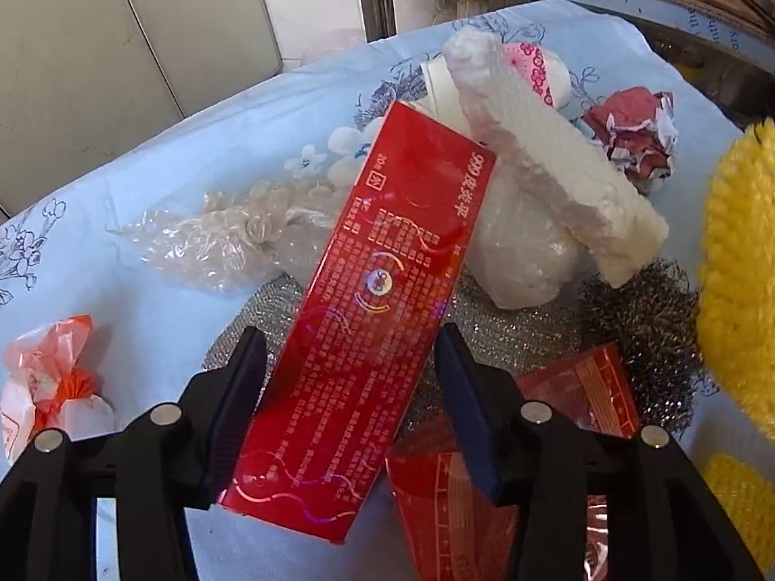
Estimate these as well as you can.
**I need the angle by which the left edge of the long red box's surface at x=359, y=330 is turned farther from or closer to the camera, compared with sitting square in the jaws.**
Closer to the camera by 12 degrees.

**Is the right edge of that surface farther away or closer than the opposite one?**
Farther away.

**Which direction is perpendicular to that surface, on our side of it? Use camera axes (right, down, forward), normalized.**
(0.30, -0.03, -0.95)

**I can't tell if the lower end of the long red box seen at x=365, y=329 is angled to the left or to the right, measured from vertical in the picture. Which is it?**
To the left.

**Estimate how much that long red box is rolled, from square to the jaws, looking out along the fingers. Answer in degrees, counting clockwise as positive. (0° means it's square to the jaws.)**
26

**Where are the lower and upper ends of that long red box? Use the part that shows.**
x=273, y=530 and x=448, y=121

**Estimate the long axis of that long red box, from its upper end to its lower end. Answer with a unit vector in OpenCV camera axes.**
(-0.38, 0.91, -0.15)

